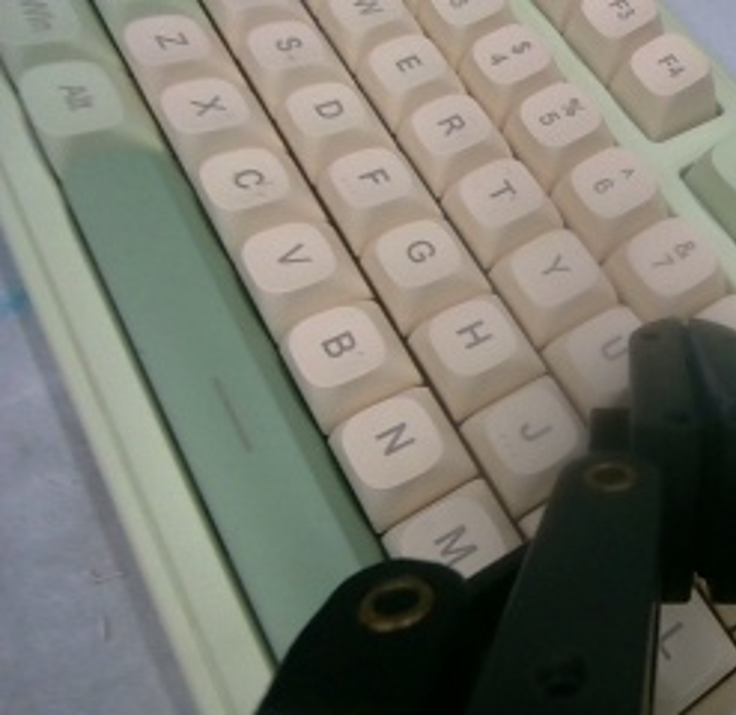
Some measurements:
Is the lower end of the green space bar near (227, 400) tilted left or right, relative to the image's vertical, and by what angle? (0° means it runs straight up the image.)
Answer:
Right by 25°
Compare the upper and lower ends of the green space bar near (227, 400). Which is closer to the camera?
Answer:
Lower
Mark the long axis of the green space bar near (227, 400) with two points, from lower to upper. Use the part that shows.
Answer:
(331, 624) and (111, 149)
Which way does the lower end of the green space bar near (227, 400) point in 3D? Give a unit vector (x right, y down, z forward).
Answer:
[0.40, 0.79, -0.47]
